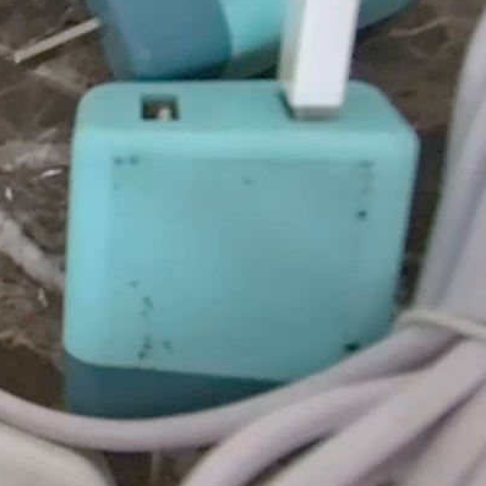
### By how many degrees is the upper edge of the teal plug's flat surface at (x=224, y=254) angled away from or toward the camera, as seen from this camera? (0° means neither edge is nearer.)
12 deg toward the camera

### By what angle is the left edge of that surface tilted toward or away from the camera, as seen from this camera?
5 deg toward the camera

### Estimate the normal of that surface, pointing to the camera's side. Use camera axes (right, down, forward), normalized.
(0.11, 0.19, -0.97)

